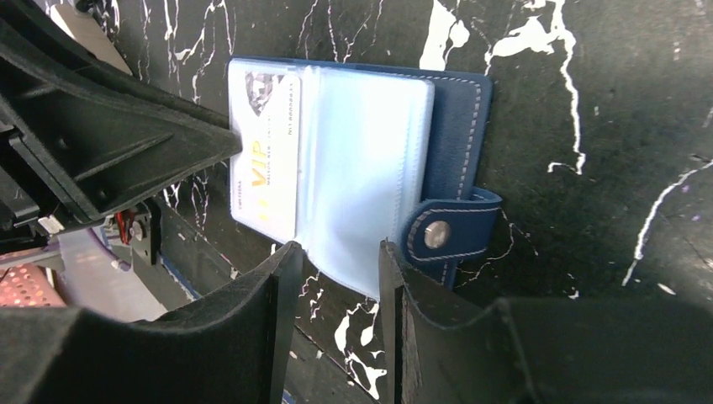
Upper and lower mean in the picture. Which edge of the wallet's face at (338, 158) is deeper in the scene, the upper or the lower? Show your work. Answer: Normal (right, down, forward): [-0.67, 0.18, -0.72]
Result: lower
